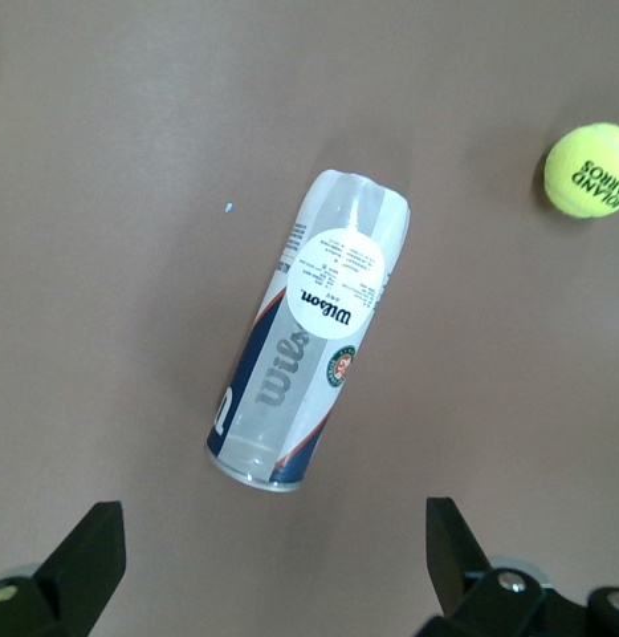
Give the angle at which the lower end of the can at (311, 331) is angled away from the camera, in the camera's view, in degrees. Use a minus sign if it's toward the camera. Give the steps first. Ends: lower (246, 483); upper (375, 181)
Axis, upper to lower (right, down, forward): x=-0.39, y=0.92, z=0.08
Result: 6
